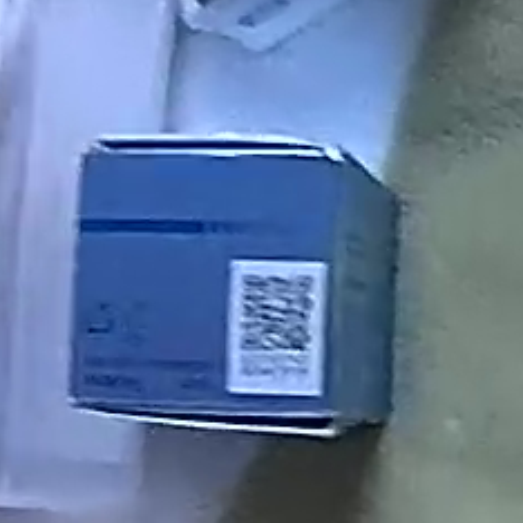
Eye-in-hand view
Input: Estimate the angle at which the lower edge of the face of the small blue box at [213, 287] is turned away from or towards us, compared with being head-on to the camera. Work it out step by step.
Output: Normal (right, down, forward): x=-0.42, y=-0.12, z=-0.90
Result: towards us by 7°
